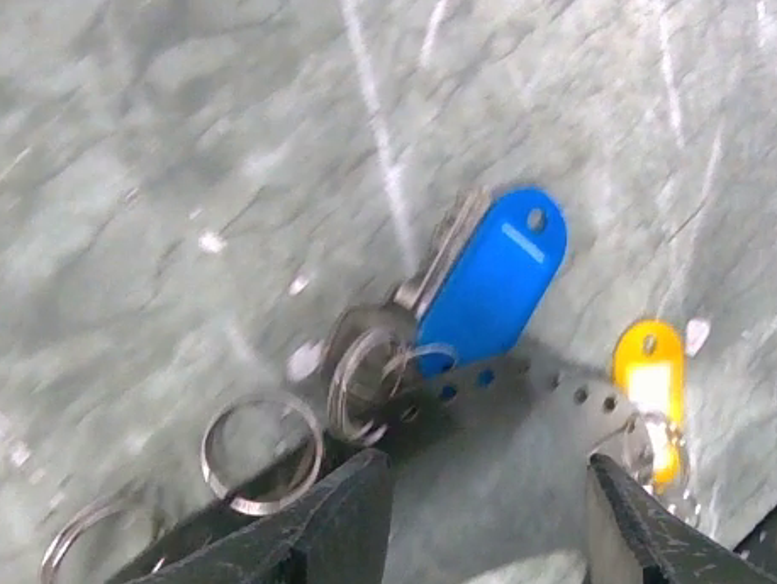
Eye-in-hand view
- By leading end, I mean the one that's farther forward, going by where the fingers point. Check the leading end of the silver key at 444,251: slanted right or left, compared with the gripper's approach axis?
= Right
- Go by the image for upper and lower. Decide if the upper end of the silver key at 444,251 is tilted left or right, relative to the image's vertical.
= Right
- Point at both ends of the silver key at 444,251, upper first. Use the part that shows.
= 482,186 and 408,316
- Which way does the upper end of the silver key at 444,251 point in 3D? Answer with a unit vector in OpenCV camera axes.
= [0.49, -0.87, 0.07]
